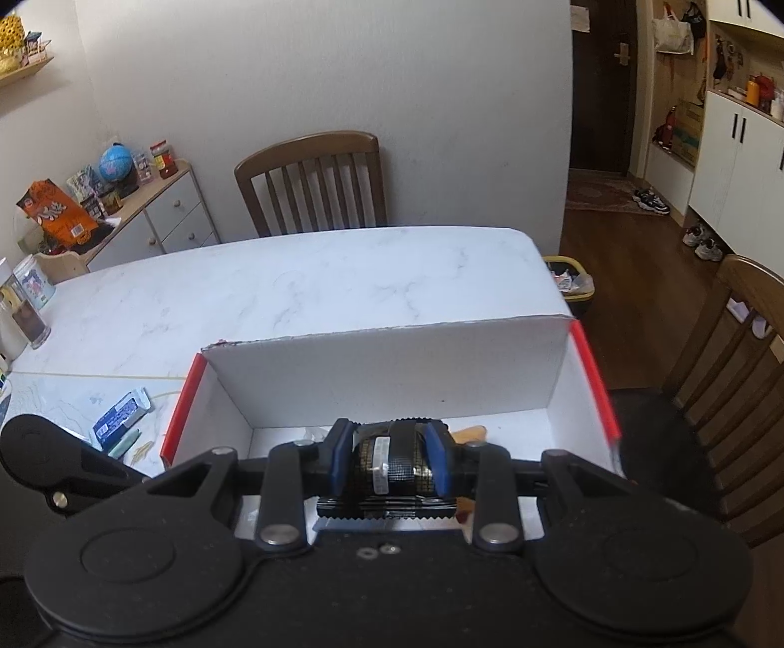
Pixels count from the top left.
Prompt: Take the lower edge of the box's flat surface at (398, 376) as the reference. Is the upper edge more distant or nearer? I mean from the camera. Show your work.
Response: Normal (right, down, forward): x=-0.01, y=0.65, z=-0.76
Result: nearer

